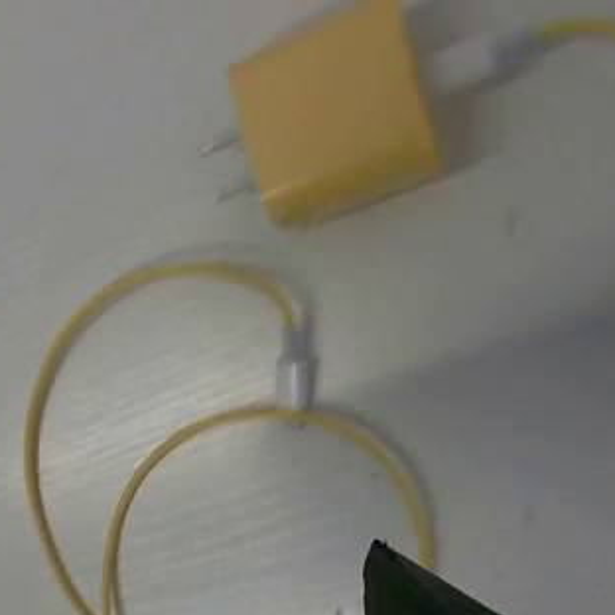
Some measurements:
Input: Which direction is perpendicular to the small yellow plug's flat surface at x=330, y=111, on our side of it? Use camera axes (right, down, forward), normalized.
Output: x=-0.24, y=0.05, z=-0.97
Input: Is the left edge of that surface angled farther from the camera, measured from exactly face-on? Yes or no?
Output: yes
